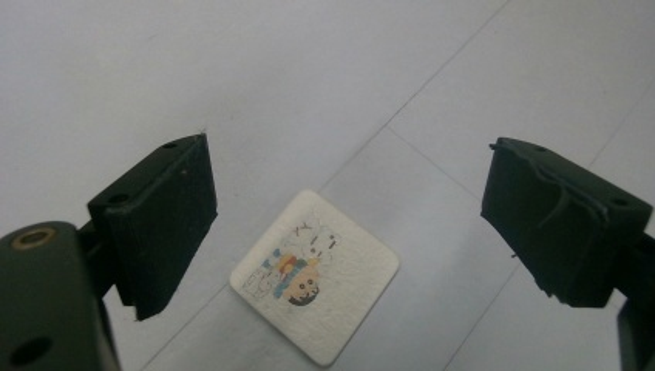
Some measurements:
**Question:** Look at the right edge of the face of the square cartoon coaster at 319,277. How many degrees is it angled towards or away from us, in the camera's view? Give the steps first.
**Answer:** Normal (right, down, forward): [-0.01, -0.31, -0.95]
Result: Towards us by 2°.

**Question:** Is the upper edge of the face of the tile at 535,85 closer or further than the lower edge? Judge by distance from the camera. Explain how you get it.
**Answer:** Normal (right, down, forward): [-0.01, -0.33, -0.94]
Result: Further.

